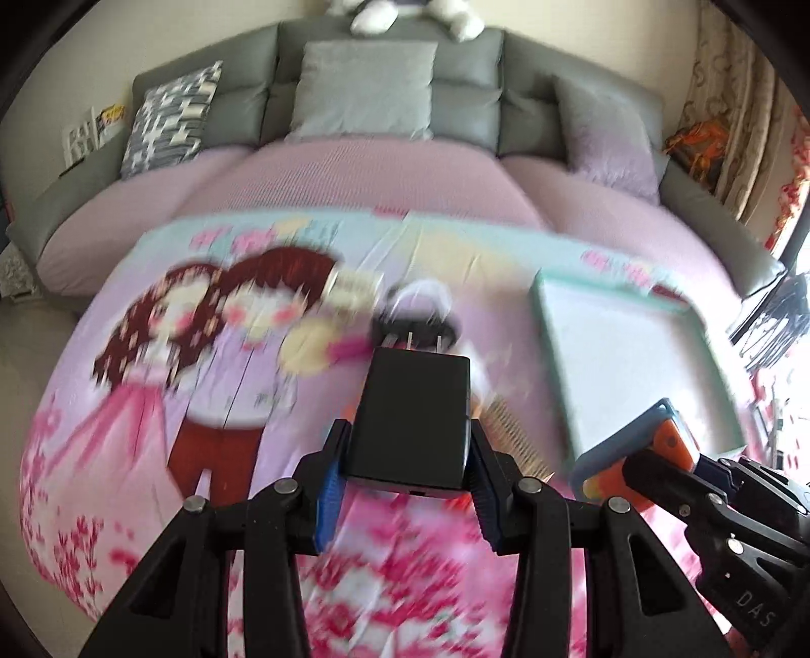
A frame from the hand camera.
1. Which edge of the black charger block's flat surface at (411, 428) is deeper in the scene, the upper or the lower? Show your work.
Normal (right, down, forward): x=0.02, y=-0.62, z=-0.78
Result: Upper.
